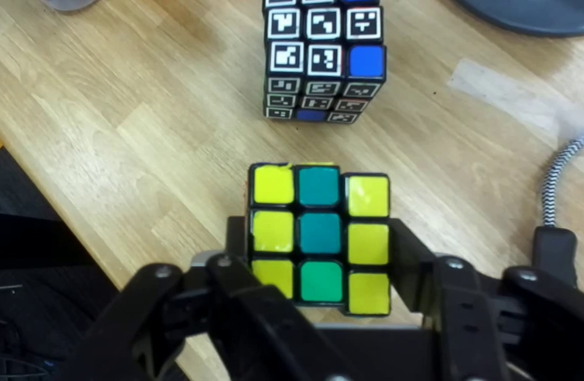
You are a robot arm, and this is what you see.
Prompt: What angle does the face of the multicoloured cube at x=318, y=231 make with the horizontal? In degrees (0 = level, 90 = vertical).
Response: 10°

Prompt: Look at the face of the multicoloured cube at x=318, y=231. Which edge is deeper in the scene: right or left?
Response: right

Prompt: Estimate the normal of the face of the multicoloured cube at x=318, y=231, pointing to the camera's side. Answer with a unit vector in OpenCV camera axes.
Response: x=0.14, y=-0.18, z=-0.97

